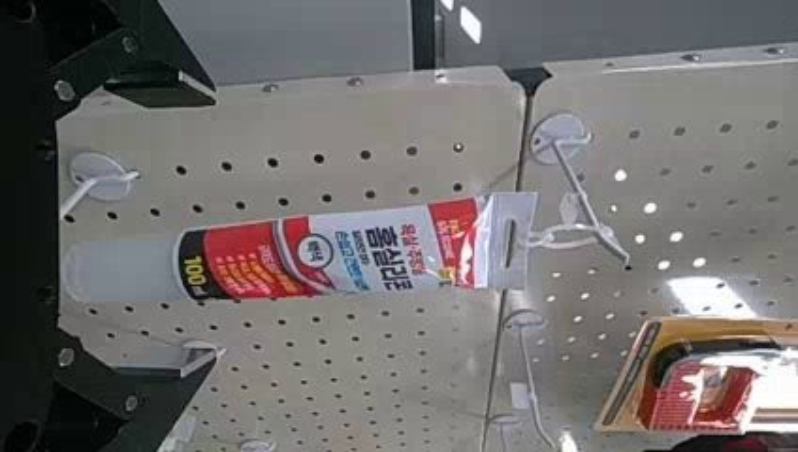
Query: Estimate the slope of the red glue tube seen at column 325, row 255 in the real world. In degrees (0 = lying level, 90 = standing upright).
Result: 1 deg.
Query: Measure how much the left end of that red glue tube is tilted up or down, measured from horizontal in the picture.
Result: 5 deg down.
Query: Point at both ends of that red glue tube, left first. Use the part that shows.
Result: column 64, row 279 and column 539, row 235
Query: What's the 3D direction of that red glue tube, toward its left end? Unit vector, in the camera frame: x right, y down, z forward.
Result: [-1.00, 0.09, -0.01]
